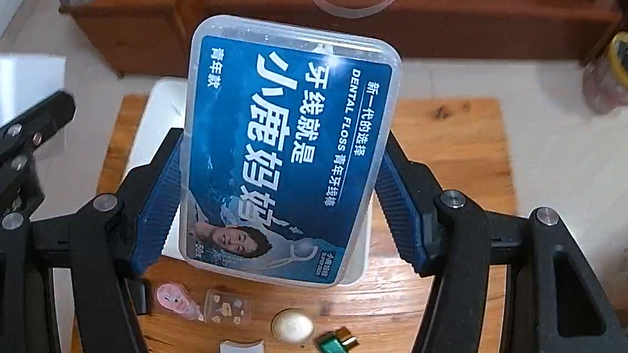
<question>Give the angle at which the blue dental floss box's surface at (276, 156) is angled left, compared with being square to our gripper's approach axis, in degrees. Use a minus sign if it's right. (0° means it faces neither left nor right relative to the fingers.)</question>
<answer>5</answer>
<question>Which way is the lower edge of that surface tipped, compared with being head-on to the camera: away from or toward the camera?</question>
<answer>away</answer>
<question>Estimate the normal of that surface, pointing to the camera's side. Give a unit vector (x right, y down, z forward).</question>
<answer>[0.02, 0.46, -0.89]</answer>
